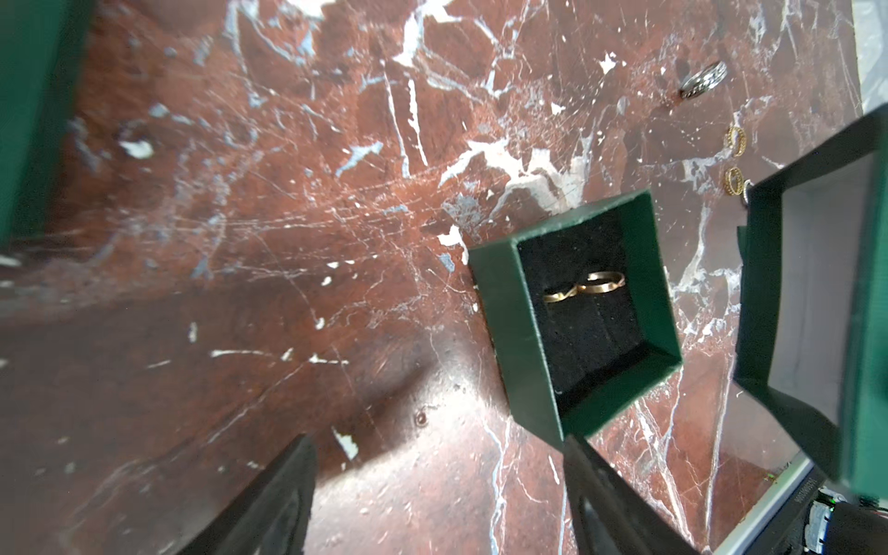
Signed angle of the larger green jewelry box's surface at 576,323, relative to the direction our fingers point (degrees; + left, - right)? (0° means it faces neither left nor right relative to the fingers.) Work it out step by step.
Normal (right, down, forward): x=0.37, y=-0.01, z=-0.93
Fingers: x=-0.01, y=-0.46, z=0.89
Result: -24

